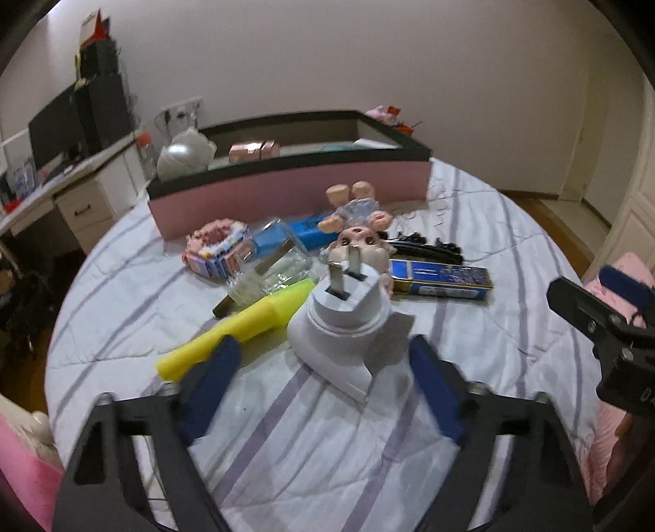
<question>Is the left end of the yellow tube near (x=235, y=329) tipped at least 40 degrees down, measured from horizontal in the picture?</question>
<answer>No</answer>
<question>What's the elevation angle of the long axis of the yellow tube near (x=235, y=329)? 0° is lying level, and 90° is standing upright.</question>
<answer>1 degree</answer>
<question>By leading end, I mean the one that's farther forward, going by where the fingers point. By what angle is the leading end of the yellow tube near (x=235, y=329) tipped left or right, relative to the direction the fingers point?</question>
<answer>Right by 57 degrees</answer>
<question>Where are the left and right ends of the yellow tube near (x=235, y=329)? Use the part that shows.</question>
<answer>(x=157, y=370) and (x=315, y=286)</answer>
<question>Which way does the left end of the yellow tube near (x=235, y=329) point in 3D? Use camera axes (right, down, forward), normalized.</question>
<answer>[-0.79, 0.42, -0.45]</answer>
